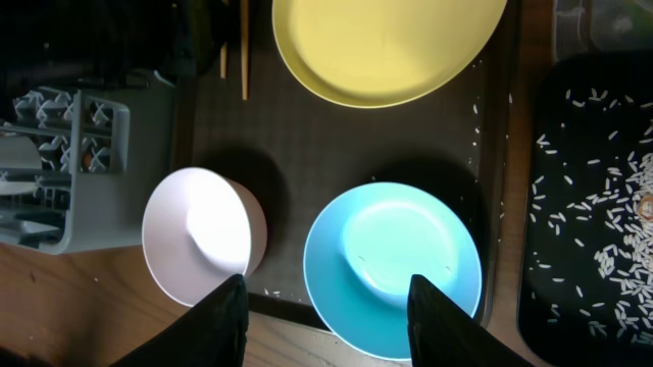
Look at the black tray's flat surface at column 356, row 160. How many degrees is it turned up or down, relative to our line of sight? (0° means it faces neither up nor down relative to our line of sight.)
4 deg up
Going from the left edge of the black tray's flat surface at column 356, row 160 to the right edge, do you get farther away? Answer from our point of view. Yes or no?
no
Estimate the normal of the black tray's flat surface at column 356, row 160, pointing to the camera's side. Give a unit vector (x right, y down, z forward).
x=-0.35, y=-0.01, z=-0.94
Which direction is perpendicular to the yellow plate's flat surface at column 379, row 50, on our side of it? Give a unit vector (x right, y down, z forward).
x=-0.35, y=-0.01, z=-0.94
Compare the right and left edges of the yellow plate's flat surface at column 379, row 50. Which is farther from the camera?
the left edge
